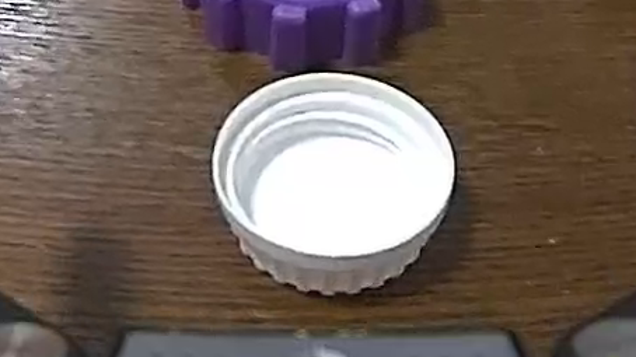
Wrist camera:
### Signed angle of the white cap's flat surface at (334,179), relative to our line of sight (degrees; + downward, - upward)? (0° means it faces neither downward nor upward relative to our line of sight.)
-35

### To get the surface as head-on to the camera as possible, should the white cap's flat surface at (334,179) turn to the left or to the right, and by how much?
turn it left by 4°

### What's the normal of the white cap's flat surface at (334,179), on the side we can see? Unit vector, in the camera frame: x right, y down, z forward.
[0.04, -0.57, -0.82]

